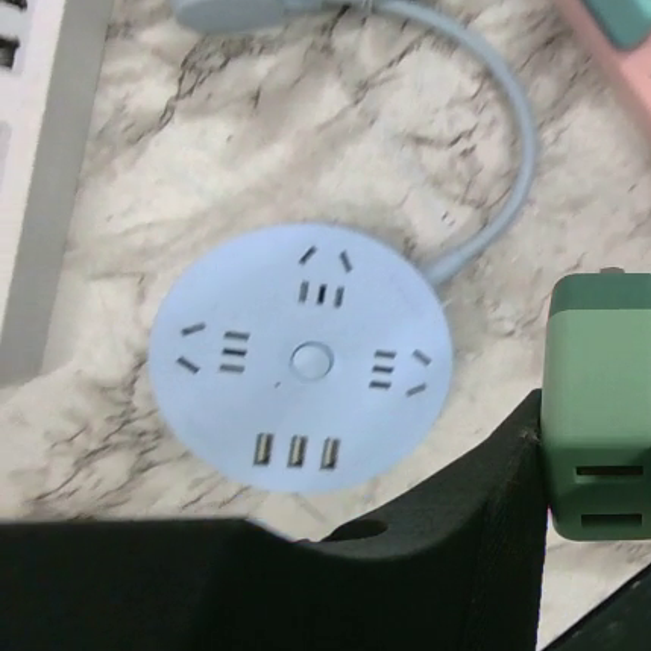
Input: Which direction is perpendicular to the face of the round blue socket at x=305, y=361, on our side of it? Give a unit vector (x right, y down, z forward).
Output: (-0.09, 0.12, -0.99)
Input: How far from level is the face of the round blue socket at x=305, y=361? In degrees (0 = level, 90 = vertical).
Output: 0 degrees
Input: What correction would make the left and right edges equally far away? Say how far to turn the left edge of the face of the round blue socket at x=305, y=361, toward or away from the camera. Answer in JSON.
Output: {"turn": "toward", "degrees": 6}
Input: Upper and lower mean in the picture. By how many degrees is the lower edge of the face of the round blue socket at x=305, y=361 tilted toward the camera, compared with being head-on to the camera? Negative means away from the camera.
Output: -10
